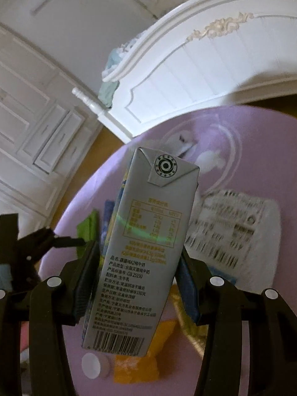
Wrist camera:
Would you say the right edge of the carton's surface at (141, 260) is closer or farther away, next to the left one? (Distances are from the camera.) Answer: farther away
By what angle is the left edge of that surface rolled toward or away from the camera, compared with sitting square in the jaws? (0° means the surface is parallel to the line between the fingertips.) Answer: 6° toward
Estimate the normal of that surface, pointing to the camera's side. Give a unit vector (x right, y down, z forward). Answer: [0.19, -0.17, -0.97]
